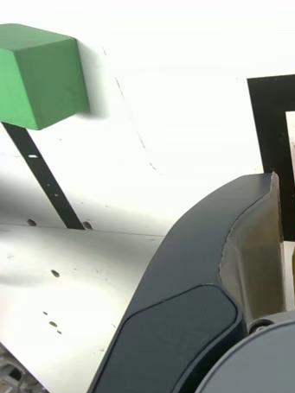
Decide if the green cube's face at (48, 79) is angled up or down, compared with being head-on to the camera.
Down.
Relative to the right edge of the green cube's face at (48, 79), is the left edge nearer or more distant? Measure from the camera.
Nearer.
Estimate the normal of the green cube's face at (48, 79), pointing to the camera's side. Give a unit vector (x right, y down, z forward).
x=0.85, y=0.25, z=-0.47
